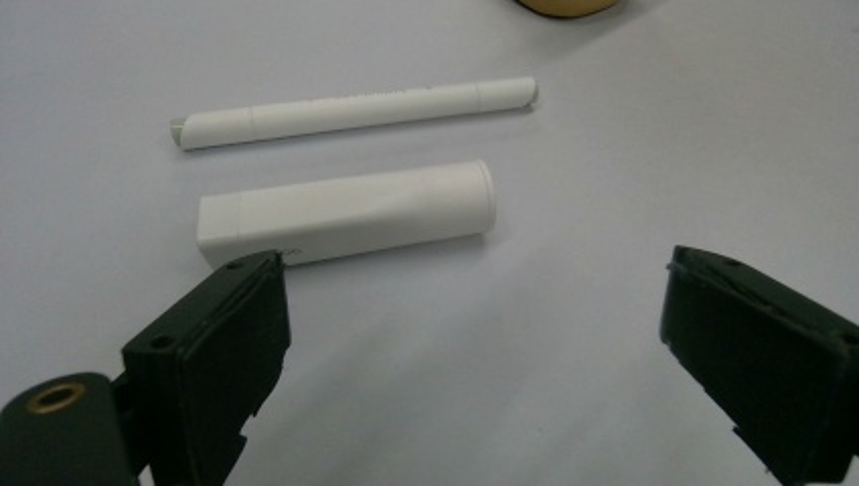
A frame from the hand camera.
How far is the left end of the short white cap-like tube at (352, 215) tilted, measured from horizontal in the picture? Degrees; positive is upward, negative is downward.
-7

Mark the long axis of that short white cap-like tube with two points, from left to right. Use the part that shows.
(196, 233) and (494, 198)

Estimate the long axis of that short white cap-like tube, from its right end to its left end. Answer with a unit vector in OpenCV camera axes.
[-0.98, 0.13, -0.15]

